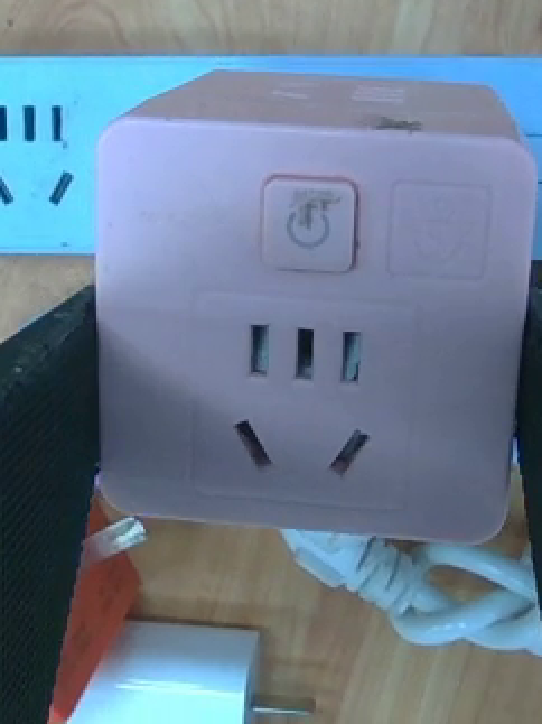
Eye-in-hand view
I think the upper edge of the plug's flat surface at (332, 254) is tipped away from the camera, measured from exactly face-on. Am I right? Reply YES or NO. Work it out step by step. Normal (right, down, forward): x=-0.13, y=0.31, z=-0.94
Result: NO
